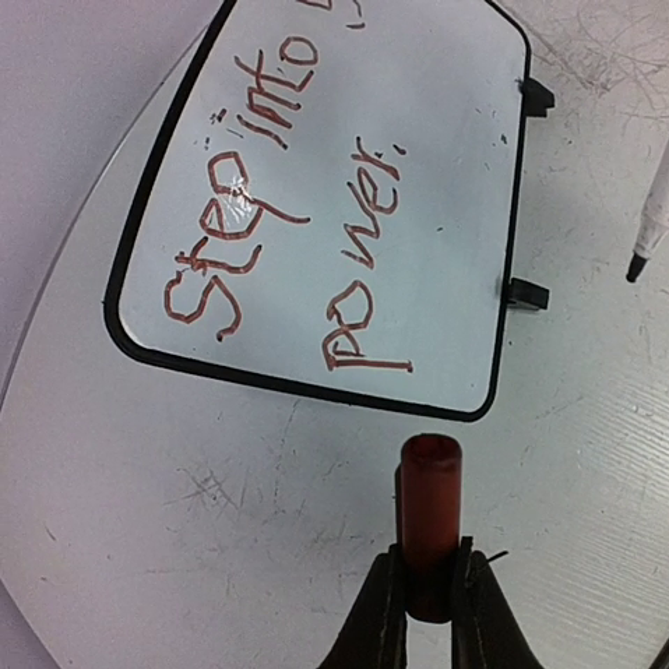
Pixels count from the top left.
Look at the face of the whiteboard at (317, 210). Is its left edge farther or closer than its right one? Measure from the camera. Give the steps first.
Normal (right, down, forward): (0.51, -0.03, -0.86)
Result: closer

